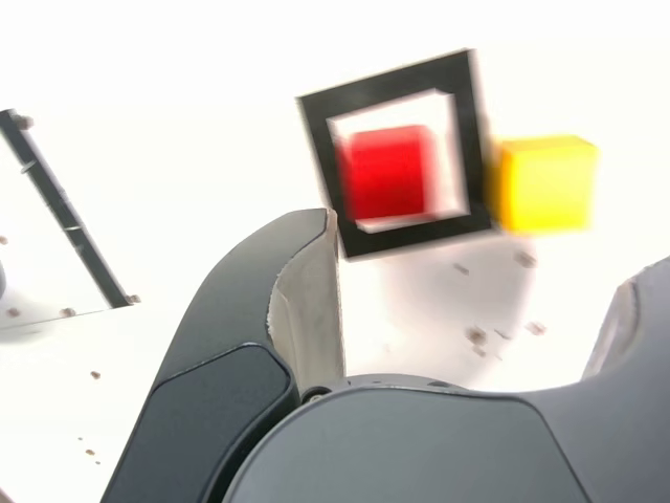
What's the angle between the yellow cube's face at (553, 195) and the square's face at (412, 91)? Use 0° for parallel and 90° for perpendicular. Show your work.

Normal (right, down, forward): x=-0.13, y=0.43, z=-0.89
Other normal: x=-0.12, y=0.46, z=-0.88
Result: 2°

